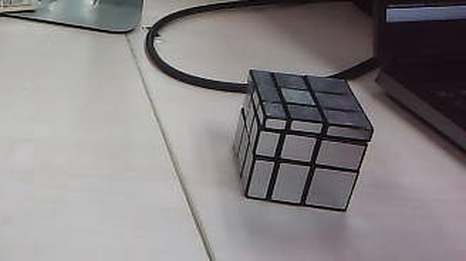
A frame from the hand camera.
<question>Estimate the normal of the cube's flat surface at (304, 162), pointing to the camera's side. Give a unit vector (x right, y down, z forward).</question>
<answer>[0.07, 0.55, -0.83]</answer>
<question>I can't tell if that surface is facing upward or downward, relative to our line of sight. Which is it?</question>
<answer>Downward.</answer>
